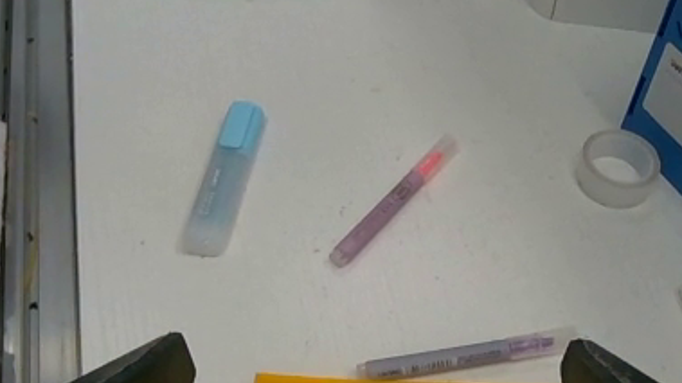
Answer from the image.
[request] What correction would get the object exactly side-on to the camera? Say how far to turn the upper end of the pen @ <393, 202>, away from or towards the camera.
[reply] turn it towards the camera by 34 degrees
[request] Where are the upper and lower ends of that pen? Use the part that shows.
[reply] <453, 139> and <334, 264>
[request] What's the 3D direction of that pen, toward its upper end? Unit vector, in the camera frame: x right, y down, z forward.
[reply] (0.62, -0.60, 0.52)
